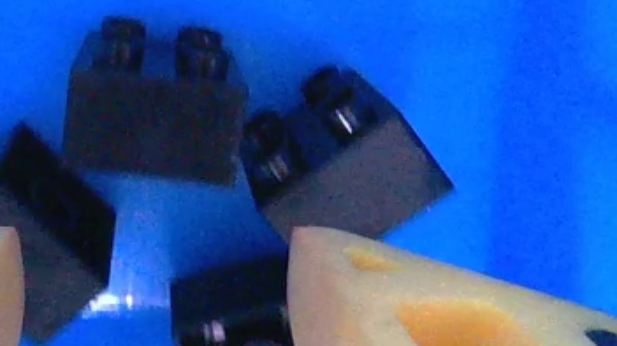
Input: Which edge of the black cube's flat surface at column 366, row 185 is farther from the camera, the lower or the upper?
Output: lower
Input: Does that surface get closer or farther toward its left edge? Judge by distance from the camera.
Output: closer
